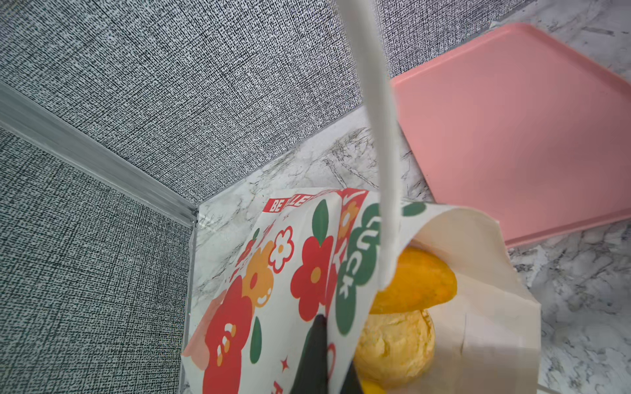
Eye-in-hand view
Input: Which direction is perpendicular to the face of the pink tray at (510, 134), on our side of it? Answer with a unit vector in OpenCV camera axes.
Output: (-0.41, -0.52, -0.75)
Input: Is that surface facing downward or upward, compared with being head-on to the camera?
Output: Upward.
